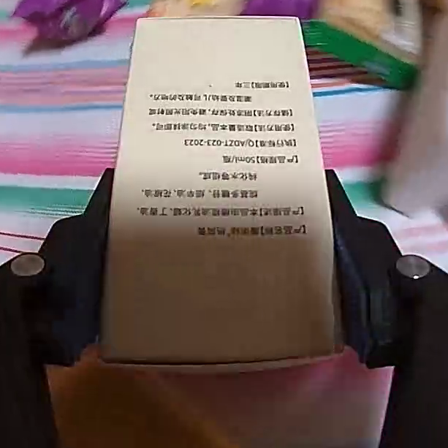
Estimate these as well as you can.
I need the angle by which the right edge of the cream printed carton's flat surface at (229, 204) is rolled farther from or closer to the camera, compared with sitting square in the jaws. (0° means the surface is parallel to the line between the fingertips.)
0 deg
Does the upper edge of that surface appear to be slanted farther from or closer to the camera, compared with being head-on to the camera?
Farther
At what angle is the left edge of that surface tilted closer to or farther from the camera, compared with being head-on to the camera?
2 deg closer
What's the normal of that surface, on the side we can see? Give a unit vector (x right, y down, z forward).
(0.01, -0.34, -0.94)
